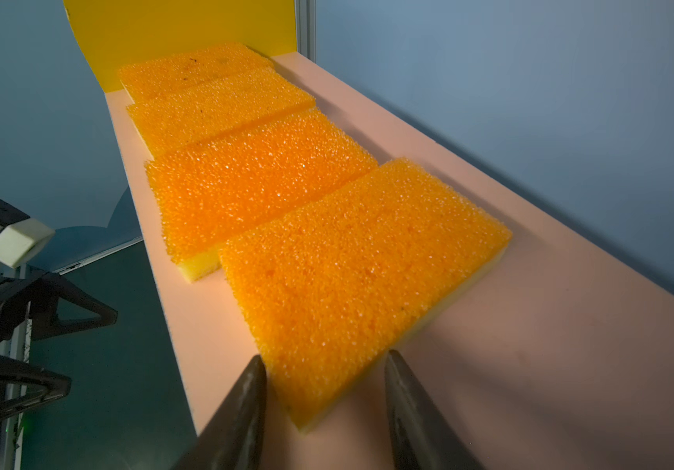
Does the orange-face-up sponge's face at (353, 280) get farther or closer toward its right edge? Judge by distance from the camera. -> Farther.
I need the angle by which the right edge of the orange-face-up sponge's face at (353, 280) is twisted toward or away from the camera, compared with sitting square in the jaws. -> Away from the camera by 2°.
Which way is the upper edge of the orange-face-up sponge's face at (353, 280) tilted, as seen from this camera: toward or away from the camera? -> Away from the camera.
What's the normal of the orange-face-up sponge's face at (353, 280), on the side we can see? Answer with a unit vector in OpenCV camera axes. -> (0.09, -0.60, -0.80)
